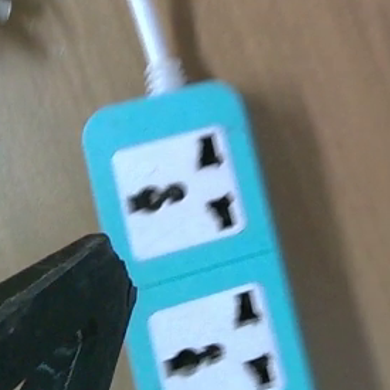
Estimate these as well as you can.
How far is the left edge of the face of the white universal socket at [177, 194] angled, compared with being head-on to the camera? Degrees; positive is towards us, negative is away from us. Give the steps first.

Normal (right, down, forward): [-0.14, 0.06, -0.99]
Result: -10

